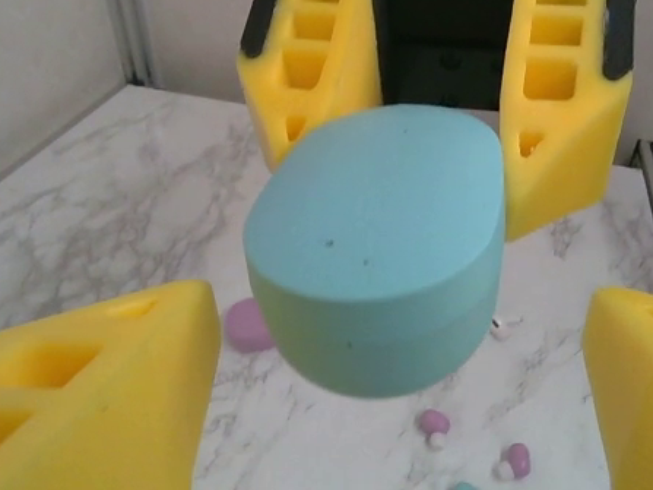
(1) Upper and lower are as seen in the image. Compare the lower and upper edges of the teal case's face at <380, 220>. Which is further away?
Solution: Upper
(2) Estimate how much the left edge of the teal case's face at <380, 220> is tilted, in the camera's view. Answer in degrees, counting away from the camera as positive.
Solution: 7
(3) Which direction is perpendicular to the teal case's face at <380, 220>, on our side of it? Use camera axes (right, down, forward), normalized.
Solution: [-0.14, -0.69, -0.71]
